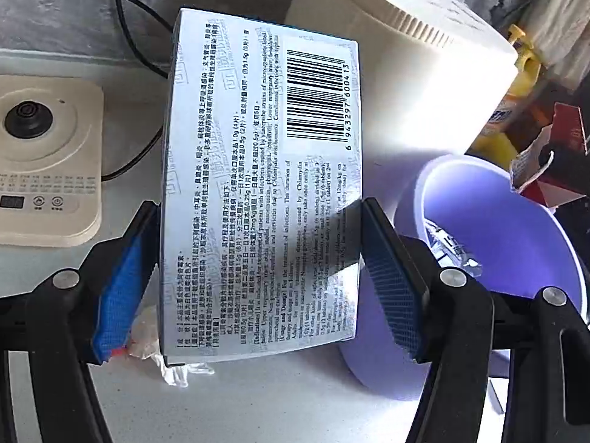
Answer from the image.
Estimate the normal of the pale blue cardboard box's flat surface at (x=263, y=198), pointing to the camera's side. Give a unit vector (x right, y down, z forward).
[0.42, 0.08, -0.90]
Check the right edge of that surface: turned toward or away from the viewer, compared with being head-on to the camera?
away
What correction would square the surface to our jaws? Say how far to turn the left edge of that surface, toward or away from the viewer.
turn it away from the viewer by 18°
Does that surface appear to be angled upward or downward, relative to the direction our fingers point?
up
